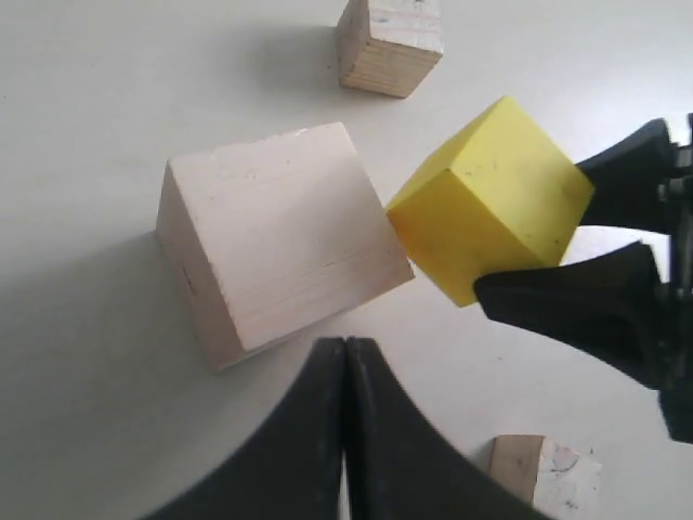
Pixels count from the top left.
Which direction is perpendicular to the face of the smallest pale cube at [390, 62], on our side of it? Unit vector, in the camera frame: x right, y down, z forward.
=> (0.06, 0.95, -0.29)
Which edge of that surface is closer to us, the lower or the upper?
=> upper
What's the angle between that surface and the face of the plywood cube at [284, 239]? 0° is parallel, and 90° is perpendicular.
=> 90 degrees
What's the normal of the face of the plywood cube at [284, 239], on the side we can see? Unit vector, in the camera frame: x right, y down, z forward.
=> (0.37, -0.29, -0.88)
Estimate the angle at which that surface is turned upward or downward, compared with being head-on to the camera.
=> 20 degrees up
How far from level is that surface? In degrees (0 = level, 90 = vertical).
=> 0 degrees
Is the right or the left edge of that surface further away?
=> right
